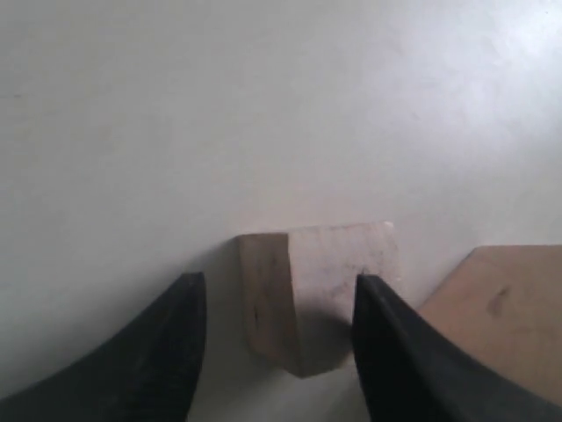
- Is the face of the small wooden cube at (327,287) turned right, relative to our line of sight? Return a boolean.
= true
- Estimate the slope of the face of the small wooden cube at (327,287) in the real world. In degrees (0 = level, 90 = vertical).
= 6 deg
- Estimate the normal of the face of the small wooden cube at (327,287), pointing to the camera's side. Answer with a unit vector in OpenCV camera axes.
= [0.50, -0.15, -0.85]
